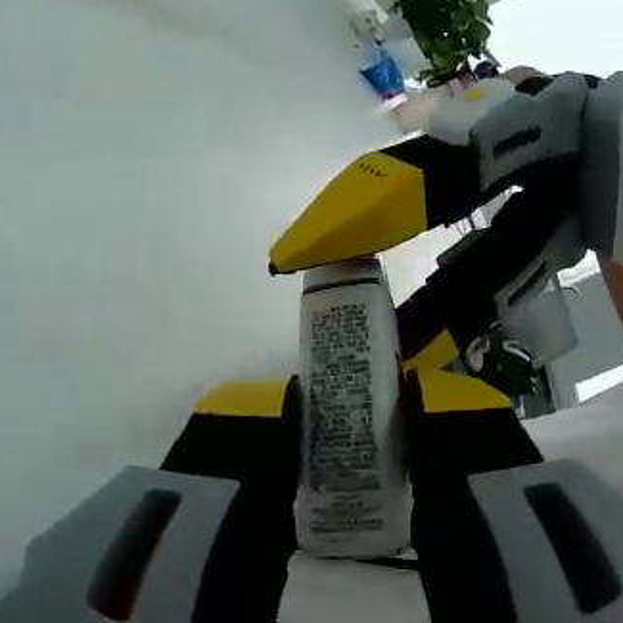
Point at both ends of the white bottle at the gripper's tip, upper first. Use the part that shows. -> (350,257) and (349,557)
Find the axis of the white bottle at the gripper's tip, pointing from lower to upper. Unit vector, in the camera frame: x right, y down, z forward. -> x=0.05, y=-0.89, z=0.45
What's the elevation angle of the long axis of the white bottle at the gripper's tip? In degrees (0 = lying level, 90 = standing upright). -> 0 deg
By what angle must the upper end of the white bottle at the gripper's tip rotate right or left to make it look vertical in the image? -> 0 deg
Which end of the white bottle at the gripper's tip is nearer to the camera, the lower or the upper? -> the lower end
